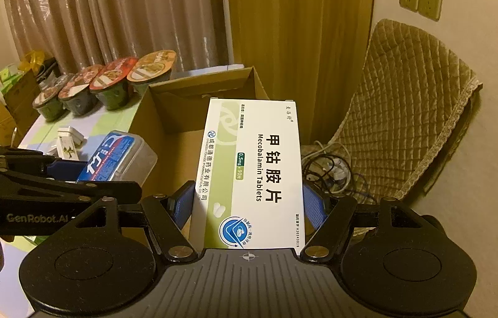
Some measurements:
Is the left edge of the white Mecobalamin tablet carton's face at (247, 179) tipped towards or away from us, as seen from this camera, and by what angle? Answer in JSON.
{"direction": "none", "degrees": 0}
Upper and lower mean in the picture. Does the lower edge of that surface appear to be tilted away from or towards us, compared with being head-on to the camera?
Towards.
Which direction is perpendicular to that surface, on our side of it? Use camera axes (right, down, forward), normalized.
(0.01, -0.47, -0.88)
